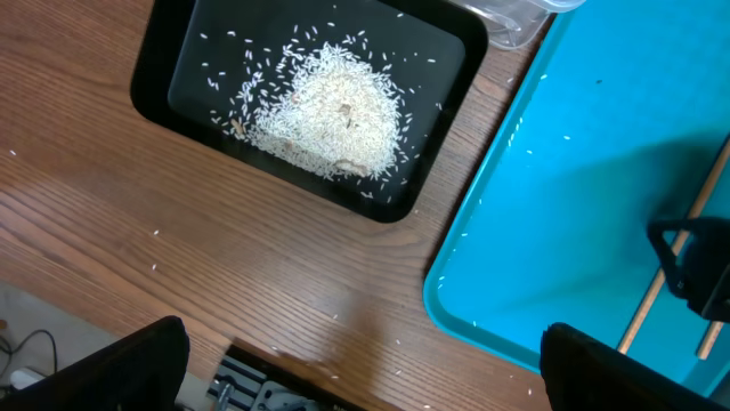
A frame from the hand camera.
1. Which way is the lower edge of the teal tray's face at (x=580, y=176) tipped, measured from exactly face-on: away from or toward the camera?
Away from the camera.
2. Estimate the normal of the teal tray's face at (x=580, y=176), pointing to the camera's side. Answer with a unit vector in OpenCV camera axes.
(-0.08, 0.20, -0.98)
